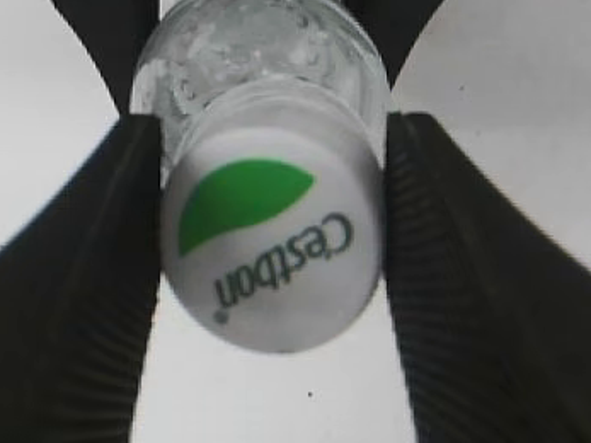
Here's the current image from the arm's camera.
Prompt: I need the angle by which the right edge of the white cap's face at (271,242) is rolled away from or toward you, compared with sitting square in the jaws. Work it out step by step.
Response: Normal (right, down, forward): [-0.06, 0.34, -0.94]
Line between the fingertips: [1.00, -0.01, 0.04]
Result: 6° toward me

